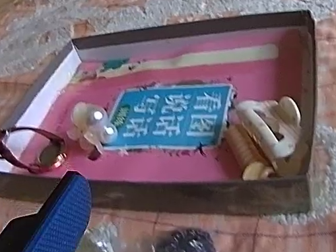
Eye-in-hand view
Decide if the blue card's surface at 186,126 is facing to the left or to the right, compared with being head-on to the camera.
left

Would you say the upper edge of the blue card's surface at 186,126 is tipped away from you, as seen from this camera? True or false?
true

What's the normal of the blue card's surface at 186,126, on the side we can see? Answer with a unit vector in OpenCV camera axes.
[-0.30, -0.69, -0.66]

